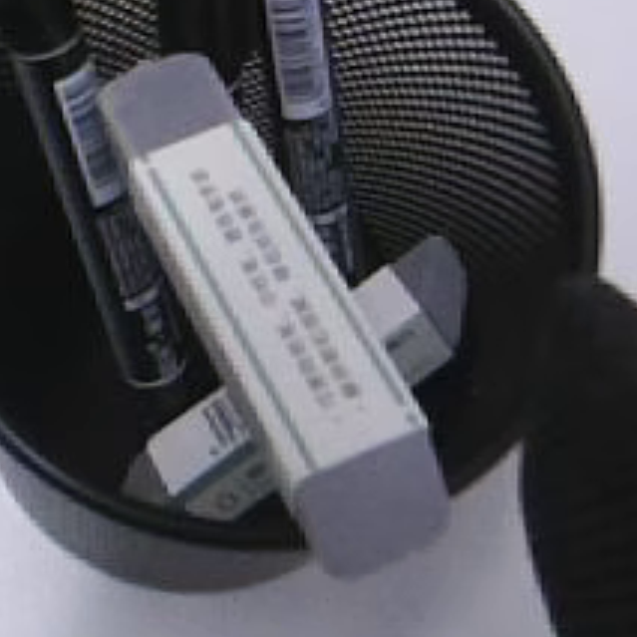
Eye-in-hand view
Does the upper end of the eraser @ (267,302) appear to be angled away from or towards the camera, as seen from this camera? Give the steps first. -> Ends: upper (140,65); lower (403,555)
Axis, lower to upper (right, down, forward): x=-0.45, y=-0.81, z=0.37
Result: away
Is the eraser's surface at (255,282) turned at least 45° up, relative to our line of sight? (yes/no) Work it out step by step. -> Normal (right, down, forward): x=0.00, y=-0.43, z=-0.90
Result: no
